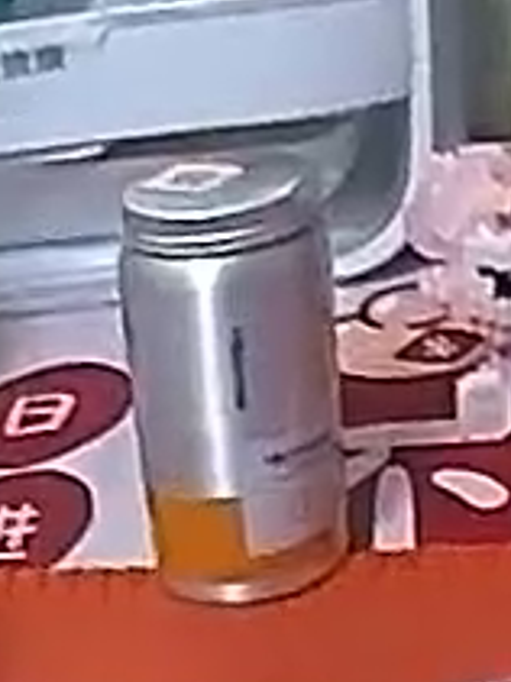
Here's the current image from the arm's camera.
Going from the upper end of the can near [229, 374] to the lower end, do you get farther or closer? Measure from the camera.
farther
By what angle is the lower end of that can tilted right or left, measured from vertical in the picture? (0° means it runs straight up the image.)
6° right
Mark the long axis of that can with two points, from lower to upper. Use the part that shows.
[256, 600] and [207, 150]
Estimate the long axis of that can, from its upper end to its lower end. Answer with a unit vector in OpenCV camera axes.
(0.12, 0.93, 0.36)
